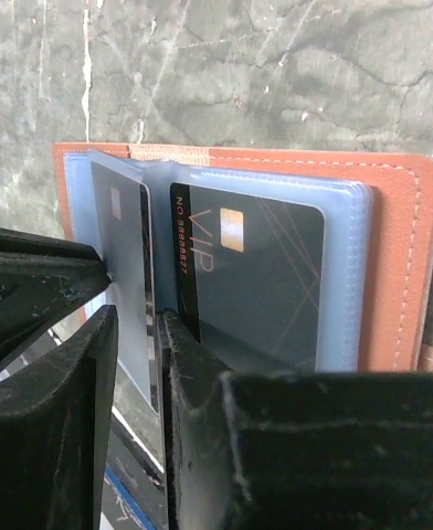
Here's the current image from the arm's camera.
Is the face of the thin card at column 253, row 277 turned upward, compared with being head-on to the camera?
no
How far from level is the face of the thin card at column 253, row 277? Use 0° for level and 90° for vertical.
1 deg
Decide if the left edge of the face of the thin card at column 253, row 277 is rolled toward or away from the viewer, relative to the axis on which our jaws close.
away from the viewer
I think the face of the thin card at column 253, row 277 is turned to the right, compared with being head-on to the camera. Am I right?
no
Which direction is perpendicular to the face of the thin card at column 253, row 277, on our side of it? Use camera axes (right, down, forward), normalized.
(-0.71, 0.30, -0.64)
